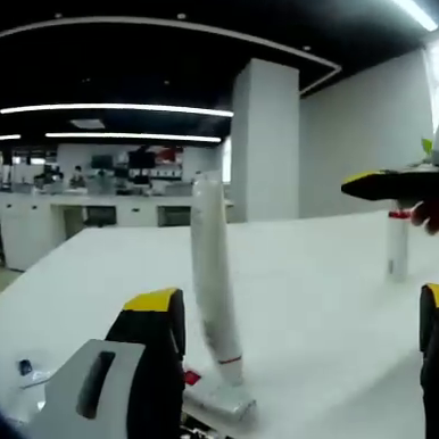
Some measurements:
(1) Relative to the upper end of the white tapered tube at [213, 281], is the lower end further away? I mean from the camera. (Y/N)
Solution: Y
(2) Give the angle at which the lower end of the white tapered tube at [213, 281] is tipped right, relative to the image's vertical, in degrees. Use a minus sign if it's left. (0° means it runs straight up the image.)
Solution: 7
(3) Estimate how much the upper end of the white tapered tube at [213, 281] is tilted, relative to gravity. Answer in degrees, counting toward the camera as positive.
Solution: 0
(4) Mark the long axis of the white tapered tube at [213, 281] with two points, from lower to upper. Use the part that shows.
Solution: [232, 385] and [207, 173]
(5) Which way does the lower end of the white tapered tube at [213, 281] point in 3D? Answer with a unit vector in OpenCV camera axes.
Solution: (0.03, 0.99, 0.14)
